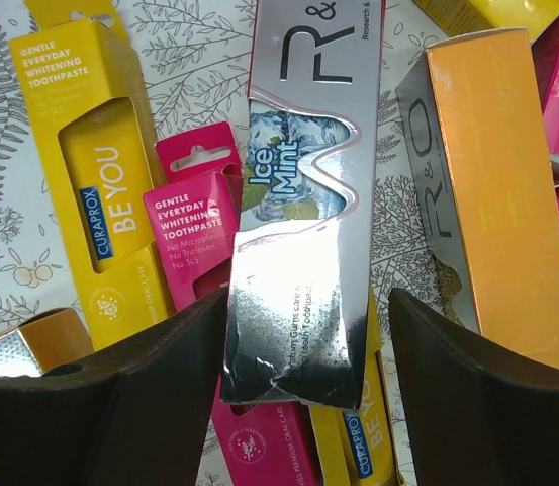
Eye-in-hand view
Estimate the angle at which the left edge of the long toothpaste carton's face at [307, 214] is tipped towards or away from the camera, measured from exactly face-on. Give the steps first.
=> Normal (right, down, forward): x=-0.12, y=-0.21, z=-0.97
Result: Away from the camera by 3 degrees
